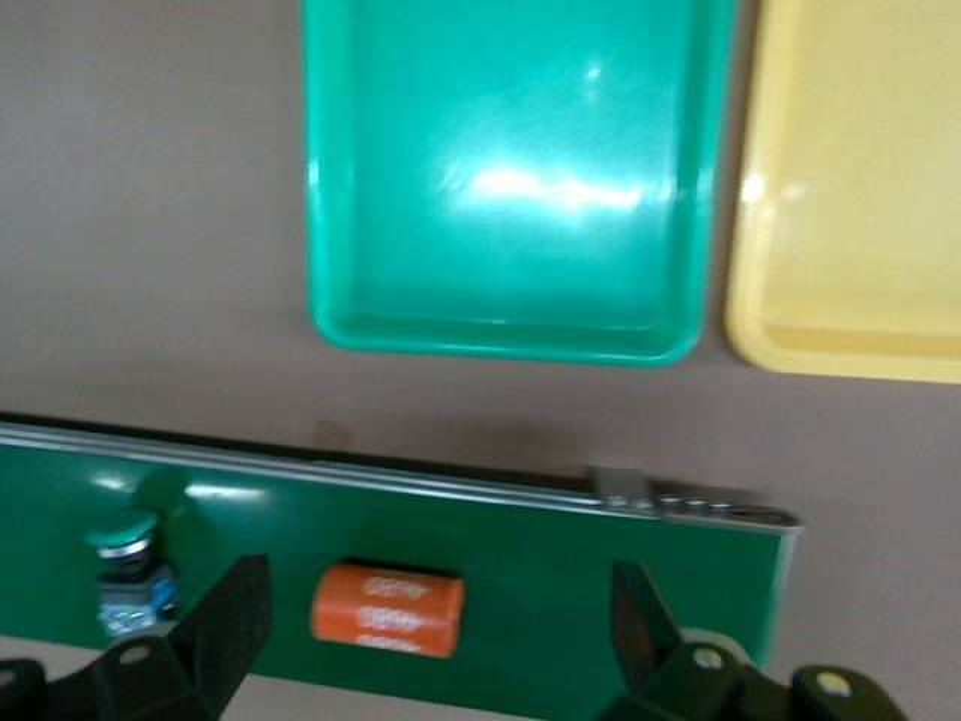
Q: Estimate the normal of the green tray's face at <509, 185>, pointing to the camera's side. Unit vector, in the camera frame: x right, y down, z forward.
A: (-0.14, 0.20, -0.97)
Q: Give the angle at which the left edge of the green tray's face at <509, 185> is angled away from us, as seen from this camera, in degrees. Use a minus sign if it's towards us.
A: 5
